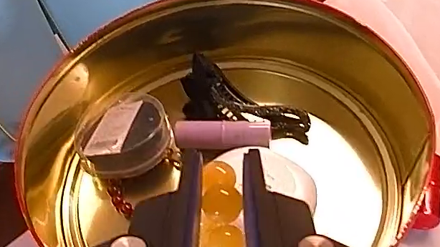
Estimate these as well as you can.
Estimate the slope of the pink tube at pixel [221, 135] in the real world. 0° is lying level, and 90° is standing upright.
5 degrees
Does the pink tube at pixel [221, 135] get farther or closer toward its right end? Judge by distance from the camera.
closer
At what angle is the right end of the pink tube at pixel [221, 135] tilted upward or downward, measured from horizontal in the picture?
3 degrees up
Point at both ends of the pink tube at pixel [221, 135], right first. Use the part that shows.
[270, 132] and [173, 136]
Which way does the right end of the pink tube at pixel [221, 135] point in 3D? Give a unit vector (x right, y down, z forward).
x=0.98, y=-0.05, z=-0.21
